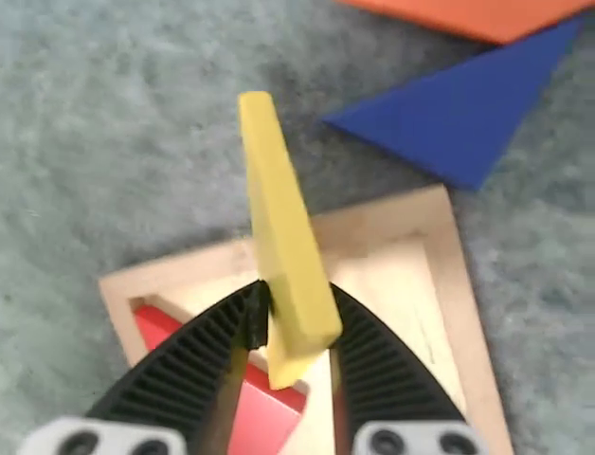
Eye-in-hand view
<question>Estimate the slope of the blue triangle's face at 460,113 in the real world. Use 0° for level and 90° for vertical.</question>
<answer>2°.</answer>
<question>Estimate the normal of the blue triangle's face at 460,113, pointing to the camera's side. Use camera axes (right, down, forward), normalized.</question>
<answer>(-0.25, 0.22, -0.94)</answer>
